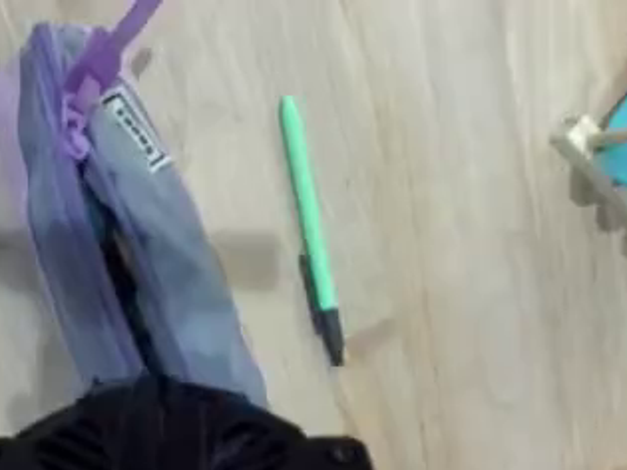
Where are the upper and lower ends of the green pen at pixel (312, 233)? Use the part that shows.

(288, 95) and (334, 366)

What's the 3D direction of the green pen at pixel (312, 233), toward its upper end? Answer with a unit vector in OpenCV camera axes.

(-0.18, -0.98, -0.08)

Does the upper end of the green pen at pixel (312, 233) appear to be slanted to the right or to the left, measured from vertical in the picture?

left

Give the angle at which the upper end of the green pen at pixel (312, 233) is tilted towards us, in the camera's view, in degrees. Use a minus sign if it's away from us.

5

